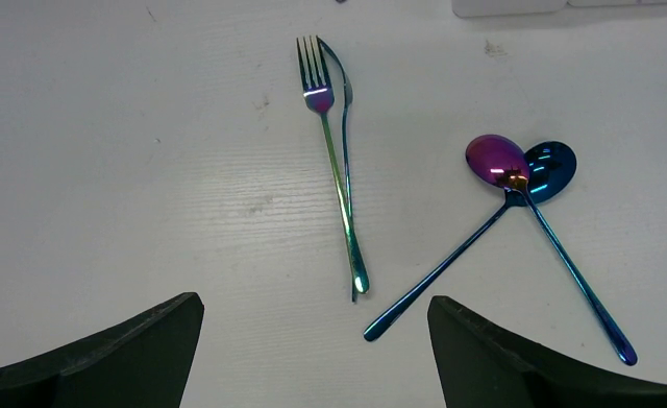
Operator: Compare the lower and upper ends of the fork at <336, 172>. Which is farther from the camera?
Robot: The upper end.
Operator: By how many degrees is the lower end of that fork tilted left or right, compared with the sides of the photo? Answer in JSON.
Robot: {"direction": "right", "degrees": 13}
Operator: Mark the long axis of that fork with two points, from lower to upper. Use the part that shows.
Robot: <363, 294> and <305, 36>
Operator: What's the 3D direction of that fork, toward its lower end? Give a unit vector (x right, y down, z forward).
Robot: x=0.21, y=0.94, z=-0.25
